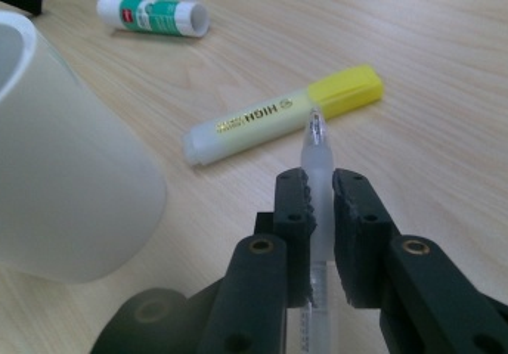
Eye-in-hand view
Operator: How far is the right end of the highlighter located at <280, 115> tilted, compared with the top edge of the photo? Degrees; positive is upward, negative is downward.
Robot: 22
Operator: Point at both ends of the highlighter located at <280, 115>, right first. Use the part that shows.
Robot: <379, 76> and <183, 153>
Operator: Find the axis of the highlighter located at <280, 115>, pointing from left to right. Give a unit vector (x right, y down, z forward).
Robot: x=0.92, y=-0.38, z=-0.04
